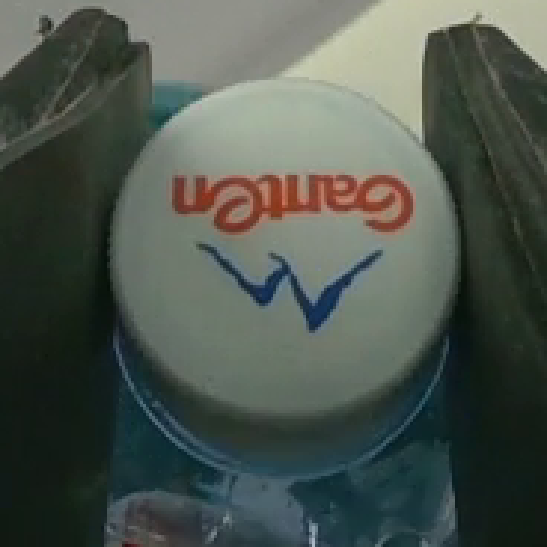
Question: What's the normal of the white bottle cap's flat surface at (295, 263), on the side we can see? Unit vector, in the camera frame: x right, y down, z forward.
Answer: (-0.01, -0.35, -0.94)

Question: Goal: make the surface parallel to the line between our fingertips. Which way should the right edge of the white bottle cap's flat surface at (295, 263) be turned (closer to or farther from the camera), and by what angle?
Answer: turn it 1° closer to the camera

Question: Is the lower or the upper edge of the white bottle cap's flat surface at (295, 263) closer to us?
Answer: lower

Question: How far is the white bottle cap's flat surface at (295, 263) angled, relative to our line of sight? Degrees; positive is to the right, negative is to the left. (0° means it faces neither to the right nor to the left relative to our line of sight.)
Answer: 0

